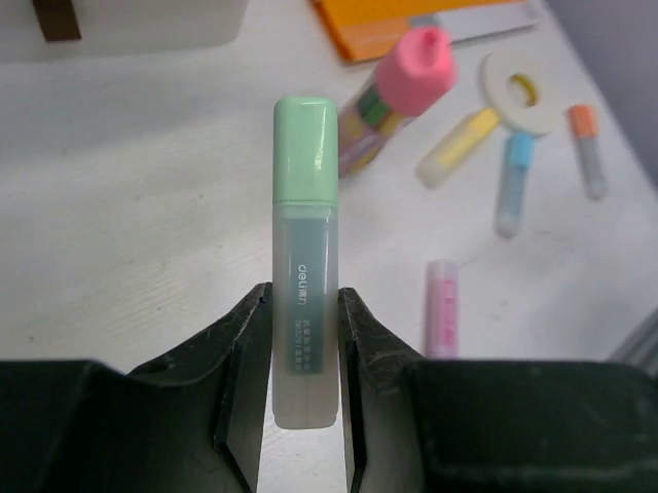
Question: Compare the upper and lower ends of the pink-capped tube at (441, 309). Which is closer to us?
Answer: lower

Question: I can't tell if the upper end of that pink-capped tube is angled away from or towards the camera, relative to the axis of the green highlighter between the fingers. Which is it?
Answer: away

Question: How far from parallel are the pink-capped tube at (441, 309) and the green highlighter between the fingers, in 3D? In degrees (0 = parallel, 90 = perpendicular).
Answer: 26 degrees

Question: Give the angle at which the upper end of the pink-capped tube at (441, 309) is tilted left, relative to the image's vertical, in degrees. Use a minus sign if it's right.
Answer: 0

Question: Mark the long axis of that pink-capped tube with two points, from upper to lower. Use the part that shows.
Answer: (441, 260) and (441, 359)

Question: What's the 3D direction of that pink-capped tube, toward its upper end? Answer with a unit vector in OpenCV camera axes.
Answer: [0.11, -0.89, 0.45]

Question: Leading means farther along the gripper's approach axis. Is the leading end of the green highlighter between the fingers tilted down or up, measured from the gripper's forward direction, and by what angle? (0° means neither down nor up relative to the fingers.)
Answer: up by 39 degrees

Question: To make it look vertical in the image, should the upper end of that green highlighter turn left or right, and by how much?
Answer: turn it left by 1 degree

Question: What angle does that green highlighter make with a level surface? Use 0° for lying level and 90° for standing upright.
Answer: 14 degrees

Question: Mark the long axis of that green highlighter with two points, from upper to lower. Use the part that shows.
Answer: (306, 97) and (303, 428)

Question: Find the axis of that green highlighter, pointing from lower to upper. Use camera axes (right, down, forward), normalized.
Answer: [0.01, -1.00, 0.02]

